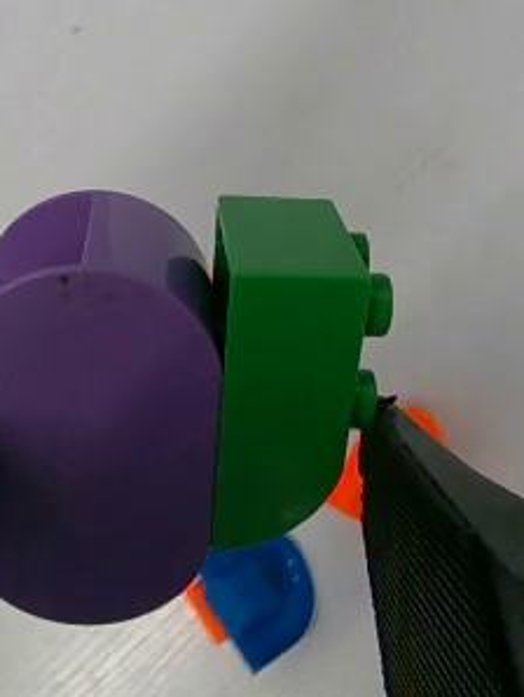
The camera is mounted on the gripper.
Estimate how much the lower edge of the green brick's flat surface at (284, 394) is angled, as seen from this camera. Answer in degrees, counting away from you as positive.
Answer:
27
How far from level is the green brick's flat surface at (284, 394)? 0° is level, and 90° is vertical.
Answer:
37°
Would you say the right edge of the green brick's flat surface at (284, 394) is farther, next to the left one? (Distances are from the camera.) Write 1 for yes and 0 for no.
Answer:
1
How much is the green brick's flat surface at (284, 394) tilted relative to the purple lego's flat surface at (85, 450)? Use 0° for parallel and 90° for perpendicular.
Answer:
2°
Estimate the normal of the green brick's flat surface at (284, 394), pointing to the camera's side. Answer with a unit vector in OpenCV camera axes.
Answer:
x=0.11, y=0.41, z=-0.91
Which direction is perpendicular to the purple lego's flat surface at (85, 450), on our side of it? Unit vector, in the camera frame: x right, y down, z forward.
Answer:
x=0.07, y=0.42, z=-0.90
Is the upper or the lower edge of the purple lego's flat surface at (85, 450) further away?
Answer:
lower
